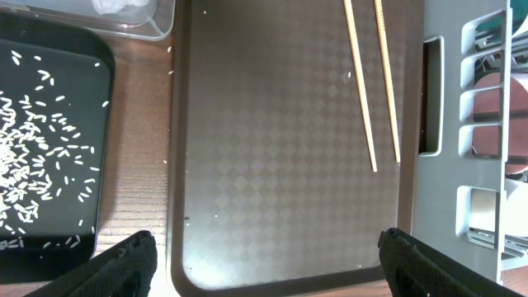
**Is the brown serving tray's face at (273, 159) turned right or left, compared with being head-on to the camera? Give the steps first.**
Normal (right, down, forward): x=0.33, y=0.02, z=-0.94
Result: right

